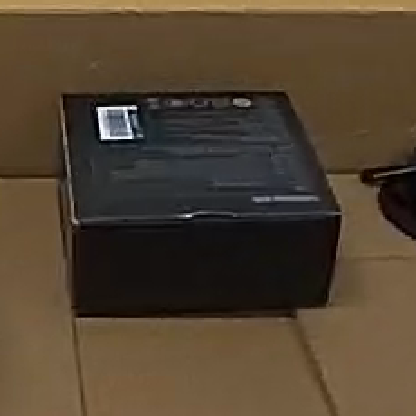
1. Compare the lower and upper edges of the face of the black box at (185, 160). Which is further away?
the upper edge
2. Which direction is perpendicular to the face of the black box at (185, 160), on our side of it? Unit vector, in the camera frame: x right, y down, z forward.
[0.08, -0.82, -0.57]
